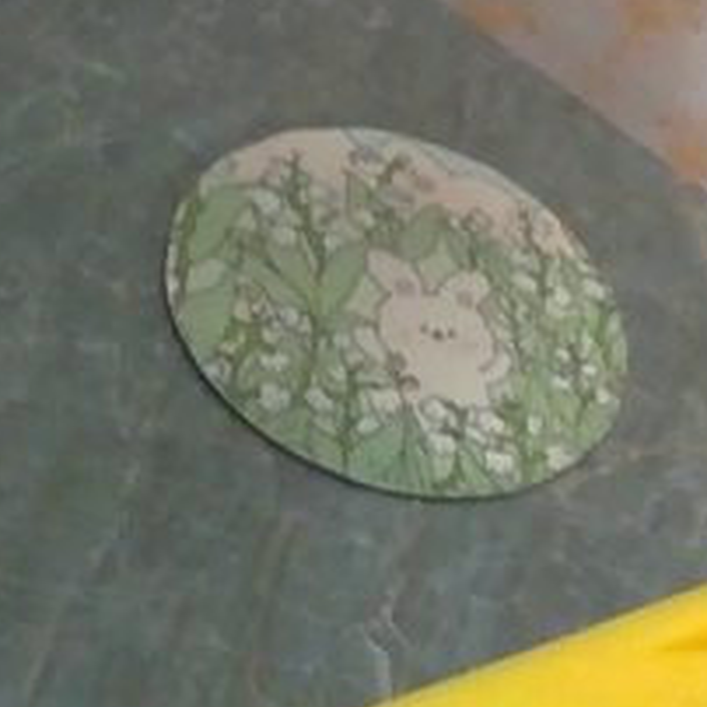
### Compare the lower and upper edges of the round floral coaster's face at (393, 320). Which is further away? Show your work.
Normal (right, down, forward): (0.36, -0.57, -0.74)
Result: Upper.

